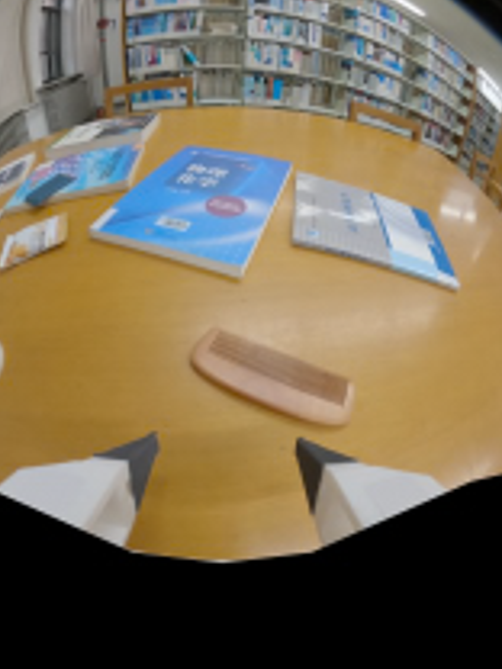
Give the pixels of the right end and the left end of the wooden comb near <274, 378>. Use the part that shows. <351, 410> and <196, 343>
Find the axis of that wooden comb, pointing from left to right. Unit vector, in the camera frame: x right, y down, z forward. [0.91, 0.39, -0.12]
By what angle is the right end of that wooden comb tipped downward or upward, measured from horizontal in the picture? 23° downward.
